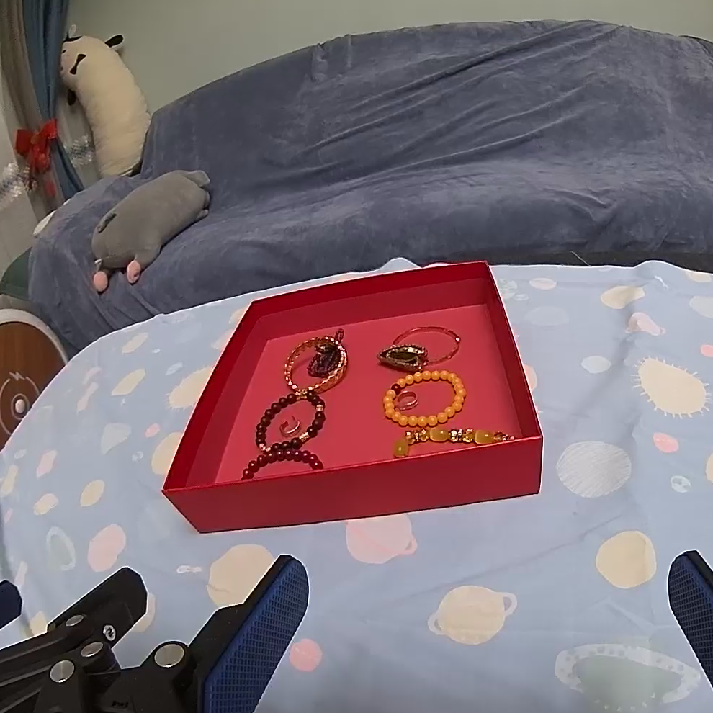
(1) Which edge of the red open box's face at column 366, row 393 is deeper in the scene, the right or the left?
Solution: Left
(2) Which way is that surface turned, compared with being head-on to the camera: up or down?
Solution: Up
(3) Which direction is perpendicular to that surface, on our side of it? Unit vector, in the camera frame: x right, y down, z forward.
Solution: (-0.25, -0.80, -0.55)
